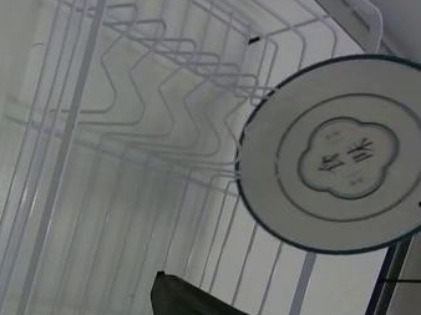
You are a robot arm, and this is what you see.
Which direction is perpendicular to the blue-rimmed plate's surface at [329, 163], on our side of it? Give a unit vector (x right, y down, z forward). (-0.22, -0.21, -0.95)
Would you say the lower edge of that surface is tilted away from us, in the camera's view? No
